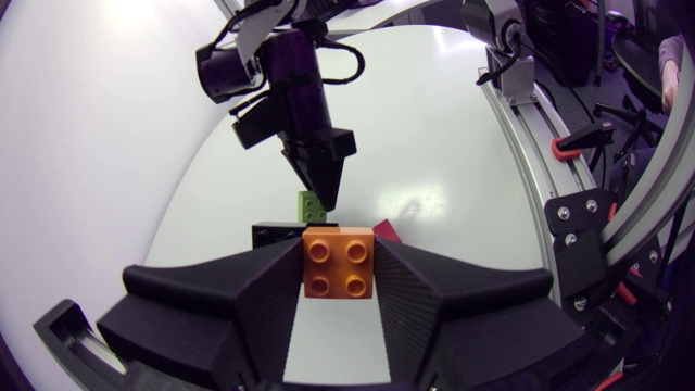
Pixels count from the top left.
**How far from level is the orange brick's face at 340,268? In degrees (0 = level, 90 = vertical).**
44°.

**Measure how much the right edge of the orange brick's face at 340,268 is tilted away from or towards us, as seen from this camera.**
2° towards.

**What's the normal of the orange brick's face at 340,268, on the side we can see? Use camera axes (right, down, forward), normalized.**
x=-0.01, y=0.04, z=-1.00

